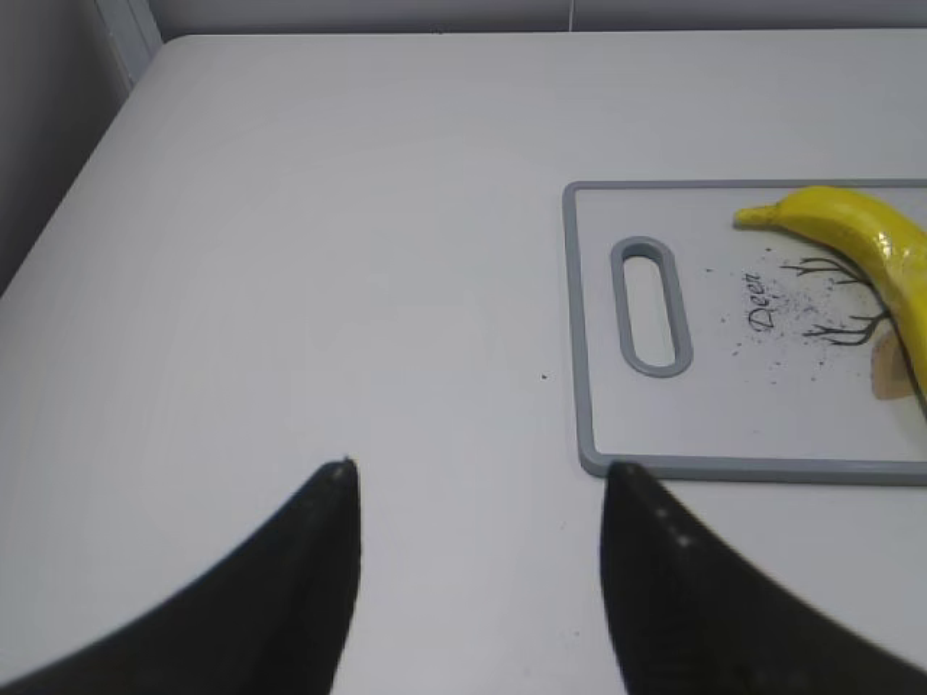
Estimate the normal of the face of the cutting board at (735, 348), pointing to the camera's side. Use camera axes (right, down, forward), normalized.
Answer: [-0.06, -0.61, -0.79]
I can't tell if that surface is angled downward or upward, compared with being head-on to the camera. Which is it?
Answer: Up
